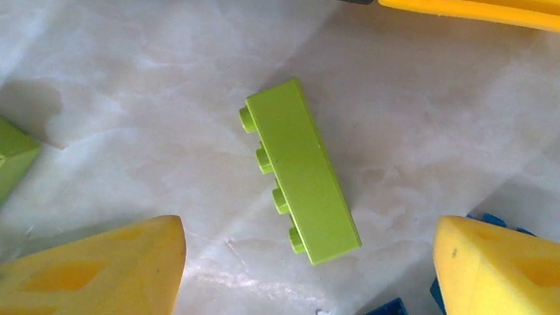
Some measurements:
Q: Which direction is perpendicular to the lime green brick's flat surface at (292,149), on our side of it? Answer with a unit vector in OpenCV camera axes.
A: x=-0.09, y=0.18, z=-0.98
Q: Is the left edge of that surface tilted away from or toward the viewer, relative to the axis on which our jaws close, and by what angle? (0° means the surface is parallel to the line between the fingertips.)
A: Away by 1 degree
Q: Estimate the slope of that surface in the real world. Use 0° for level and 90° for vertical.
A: 4 degrees
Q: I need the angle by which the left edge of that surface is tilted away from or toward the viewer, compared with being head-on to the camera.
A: Away by 3 degrees
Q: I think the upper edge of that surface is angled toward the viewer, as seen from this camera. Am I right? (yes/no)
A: Yes
